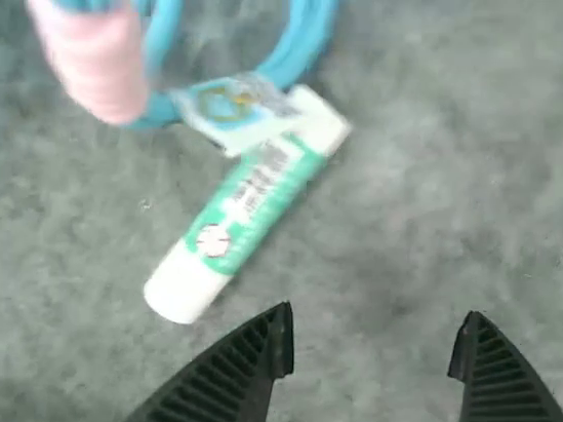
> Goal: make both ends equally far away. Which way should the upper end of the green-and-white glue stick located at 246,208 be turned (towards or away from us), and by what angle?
turn it 13 degrees away from us
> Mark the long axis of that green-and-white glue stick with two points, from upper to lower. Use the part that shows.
332,108 and 157,312
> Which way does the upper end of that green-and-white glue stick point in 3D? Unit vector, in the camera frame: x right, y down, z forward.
(0.65, -0.74, -0.16)
